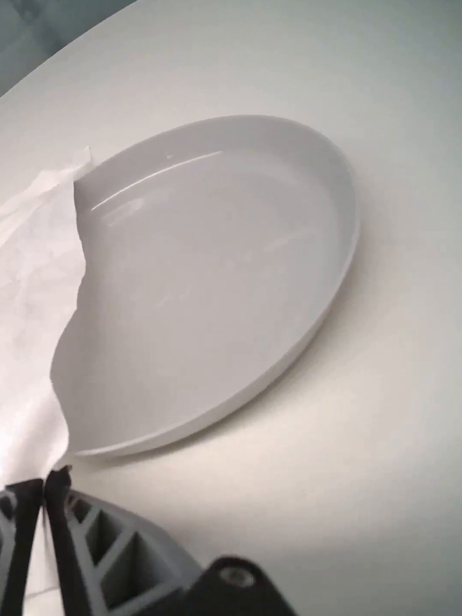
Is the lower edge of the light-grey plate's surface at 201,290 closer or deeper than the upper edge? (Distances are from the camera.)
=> closer
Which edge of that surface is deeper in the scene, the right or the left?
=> left
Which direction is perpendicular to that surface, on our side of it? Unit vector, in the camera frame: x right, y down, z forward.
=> [-0.32, -0.62, -0.71]
